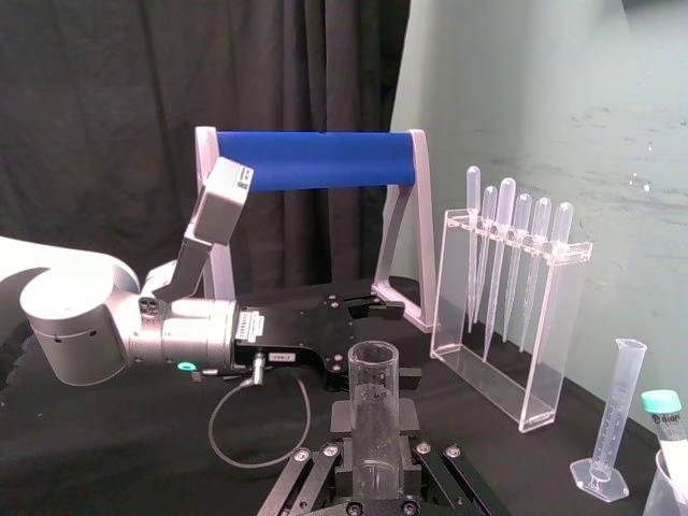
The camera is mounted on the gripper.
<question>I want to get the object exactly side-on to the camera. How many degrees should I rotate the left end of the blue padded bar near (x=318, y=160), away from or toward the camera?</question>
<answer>turn it 24 degrees away from the camera</answer>
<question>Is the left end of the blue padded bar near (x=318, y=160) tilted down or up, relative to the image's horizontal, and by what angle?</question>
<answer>0 degrees</answer>
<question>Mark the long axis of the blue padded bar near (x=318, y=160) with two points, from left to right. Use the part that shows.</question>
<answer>(x=219, y=160) and (x=415, y=160)</answer>
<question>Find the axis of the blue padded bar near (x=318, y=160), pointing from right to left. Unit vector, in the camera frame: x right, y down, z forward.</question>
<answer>[-0.90, 0.10, -0.43]</answer>
